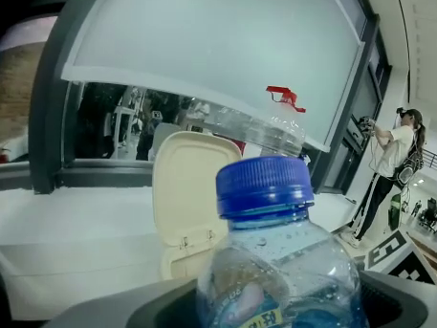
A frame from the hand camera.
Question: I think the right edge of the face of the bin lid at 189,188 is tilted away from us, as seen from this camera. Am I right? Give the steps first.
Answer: Normal (right, down, forward): (0.50, 0.18, -0.85)
Result: yes

